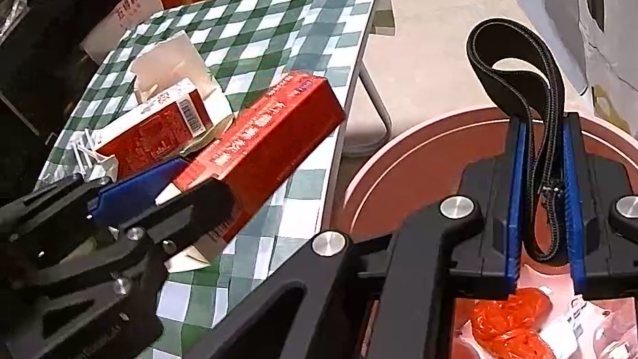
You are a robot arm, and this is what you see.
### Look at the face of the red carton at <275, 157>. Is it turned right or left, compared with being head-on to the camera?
Right

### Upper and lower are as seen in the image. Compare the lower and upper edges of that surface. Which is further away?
Lower

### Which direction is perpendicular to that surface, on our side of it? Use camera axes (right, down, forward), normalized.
x=0.60, y=0.20, z=-0.77

